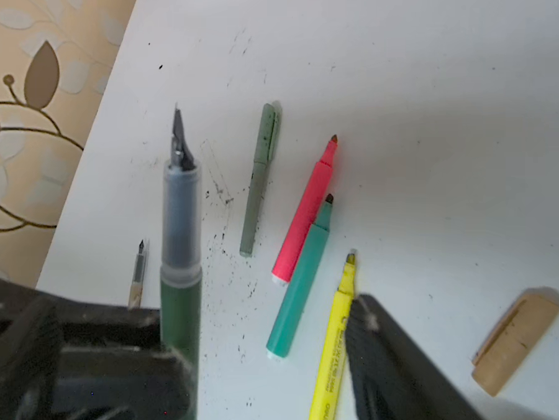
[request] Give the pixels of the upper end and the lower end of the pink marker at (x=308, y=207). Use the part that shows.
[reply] (x=337, y=136) and (x=278, y=282)
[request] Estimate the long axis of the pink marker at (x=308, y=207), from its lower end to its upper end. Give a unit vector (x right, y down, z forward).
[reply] [0.43, -0.90, 0.00]
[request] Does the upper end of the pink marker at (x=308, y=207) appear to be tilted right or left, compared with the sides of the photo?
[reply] right
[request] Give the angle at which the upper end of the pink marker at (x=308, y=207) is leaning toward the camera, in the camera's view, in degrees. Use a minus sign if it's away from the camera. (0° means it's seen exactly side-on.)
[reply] -2
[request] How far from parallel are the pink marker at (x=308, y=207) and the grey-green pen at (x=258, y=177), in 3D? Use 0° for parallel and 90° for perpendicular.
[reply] 15°
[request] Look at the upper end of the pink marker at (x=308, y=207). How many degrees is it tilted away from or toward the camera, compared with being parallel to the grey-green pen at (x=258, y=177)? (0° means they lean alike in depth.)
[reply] 6° toward
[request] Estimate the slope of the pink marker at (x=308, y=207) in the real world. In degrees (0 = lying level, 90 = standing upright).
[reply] 1°
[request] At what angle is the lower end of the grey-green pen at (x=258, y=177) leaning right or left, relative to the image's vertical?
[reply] 11° left
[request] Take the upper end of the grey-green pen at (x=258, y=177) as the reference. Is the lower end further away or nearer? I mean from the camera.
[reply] nearer
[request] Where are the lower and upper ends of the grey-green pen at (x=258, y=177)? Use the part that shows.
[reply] (x=244, y=256) and (x=272, y=104)
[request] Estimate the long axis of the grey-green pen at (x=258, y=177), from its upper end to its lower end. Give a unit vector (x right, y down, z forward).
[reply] [-0.20, 0.97, -0.11]
